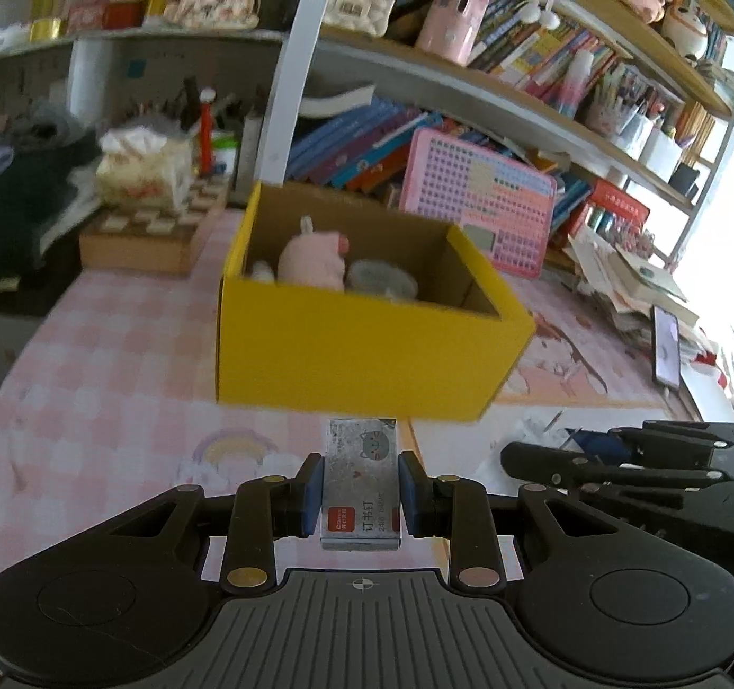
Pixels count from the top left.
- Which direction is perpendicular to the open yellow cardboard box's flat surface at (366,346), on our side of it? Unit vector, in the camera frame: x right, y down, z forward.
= (0.14, 0.64, -0.76)
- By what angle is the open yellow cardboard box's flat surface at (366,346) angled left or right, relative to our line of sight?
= 10 deg right.
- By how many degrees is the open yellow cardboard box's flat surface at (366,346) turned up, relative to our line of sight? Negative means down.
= -41
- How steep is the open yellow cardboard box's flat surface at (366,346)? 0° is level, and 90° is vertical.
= 90 deg.
